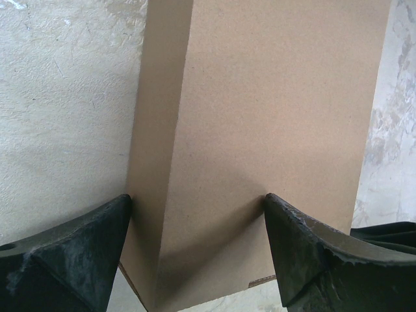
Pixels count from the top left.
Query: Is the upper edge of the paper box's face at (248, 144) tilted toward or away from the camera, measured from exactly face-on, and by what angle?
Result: 8° toward
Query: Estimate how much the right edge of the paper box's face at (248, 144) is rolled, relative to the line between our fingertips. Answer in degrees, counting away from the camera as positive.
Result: 32
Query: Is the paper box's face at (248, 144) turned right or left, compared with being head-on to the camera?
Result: right
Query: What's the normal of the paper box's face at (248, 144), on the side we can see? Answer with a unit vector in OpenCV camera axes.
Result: [0.54, 0.14, -0.83]
